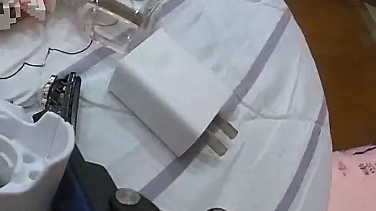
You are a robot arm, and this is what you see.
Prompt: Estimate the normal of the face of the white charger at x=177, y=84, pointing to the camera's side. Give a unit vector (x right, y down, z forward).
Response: x=0.41, y=-0.52, z=-0.75

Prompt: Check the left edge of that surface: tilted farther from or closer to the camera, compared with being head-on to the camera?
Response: Closer

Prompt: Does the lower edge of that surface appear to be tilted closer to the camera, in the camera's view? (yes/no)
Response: Yes

